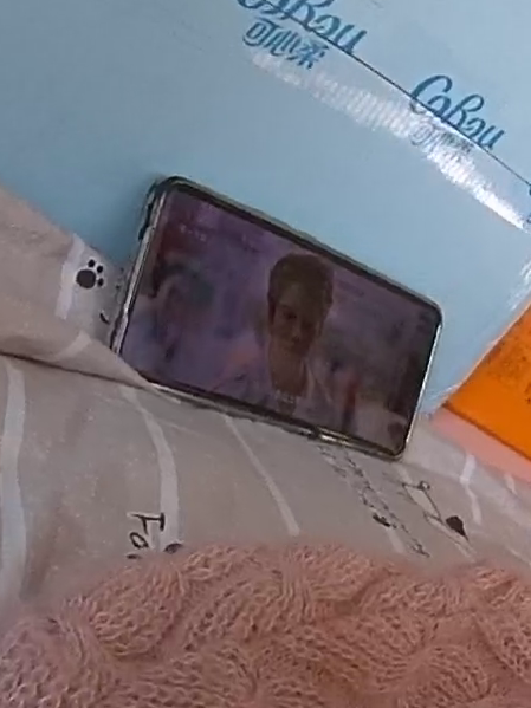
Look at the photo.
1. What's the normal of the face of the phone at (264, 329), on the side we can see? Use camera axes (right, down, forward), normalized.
[0.63, 0.10, -0.77]
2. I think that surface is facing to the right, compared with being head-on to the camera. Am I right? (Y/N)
Y
